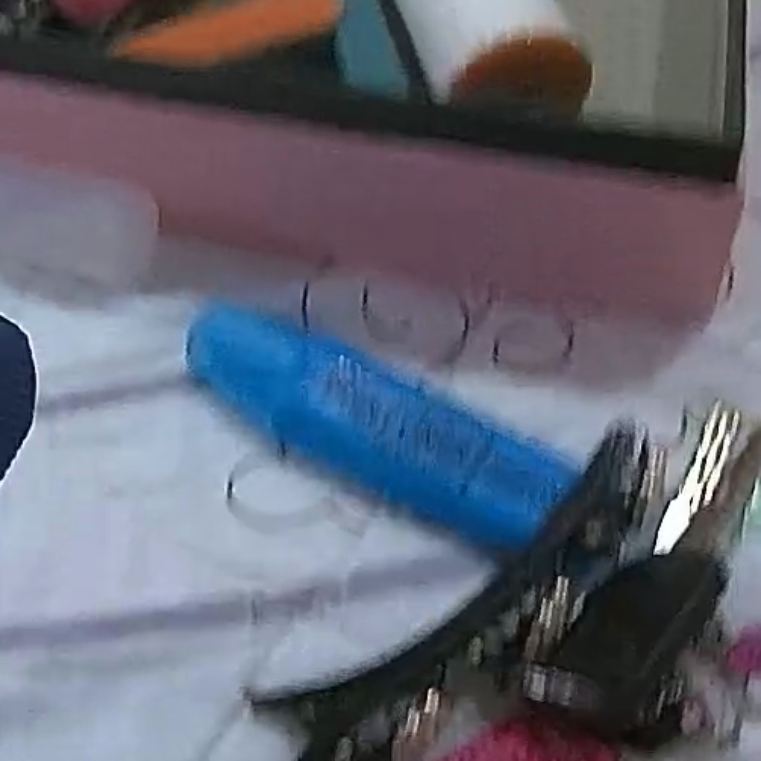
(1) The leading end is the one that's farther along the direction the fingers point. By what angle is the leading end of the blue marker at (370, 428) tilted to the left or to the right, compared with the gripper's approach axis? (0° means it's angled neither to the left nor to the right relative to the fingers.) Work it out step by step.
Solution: Ends: left (190, 325); right (555, 521)
Axis, right to left (right, down, forward): (-0.84, -0.45, 0.31)
Fingers: (0.03, -0.57, 0.82)
Result: to the left by 61 degrees
